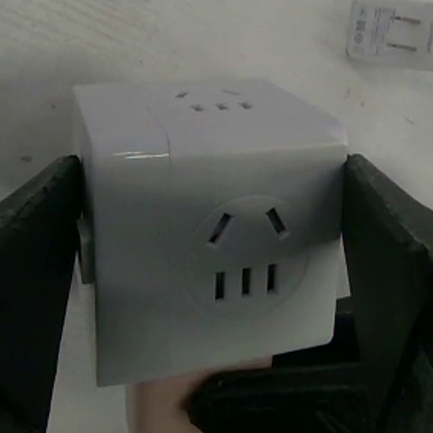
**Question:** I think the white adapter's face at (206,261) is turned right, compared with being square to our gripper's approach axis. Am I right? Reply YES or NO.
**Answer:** YES

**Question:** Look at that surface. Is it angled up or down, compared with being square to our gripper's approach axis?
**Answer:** Up

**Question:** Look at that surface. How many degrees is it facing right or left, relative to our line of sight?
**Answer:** Right by 18°

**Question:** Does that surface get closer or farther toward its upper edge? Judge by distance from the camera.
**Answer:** Closer

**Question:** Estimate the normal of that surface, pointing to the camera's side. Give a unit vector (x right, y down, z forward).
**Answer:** x=0.28, y=0.42, z=-0.86

